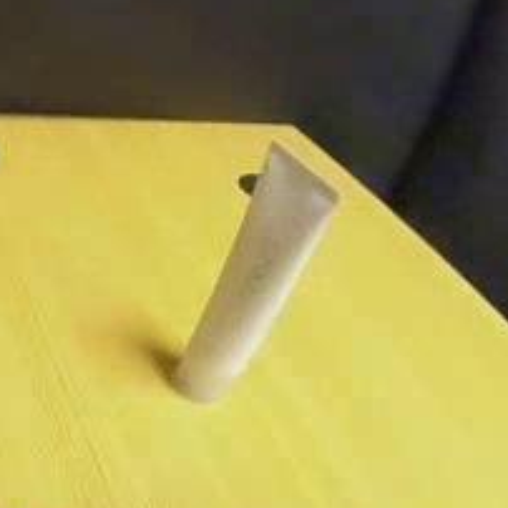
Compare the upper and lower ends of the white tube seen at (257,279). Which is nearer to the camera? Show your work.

Ends: upper (311,156); lower (194,399)
Axis, lower to upper (right, down, forward): [0.36, -0.86, -0.36]
Result: upper

